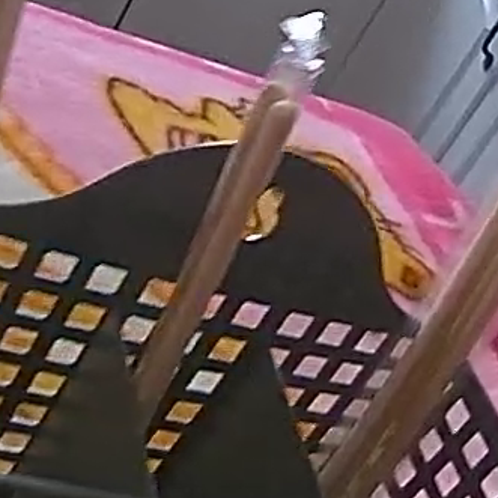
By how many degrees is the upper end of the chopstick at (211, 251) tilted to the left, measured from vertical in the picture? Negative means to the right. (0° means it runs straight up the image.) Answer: -25
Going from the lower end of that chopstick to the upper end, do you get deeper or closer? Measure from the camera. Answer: Closer
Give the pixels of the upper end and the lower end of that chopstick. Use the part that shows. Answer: (285, 88) and (136, 411)
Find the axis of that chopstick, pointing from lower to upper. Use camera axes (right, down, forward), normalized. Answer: [0.36, -0.75, -0.56]
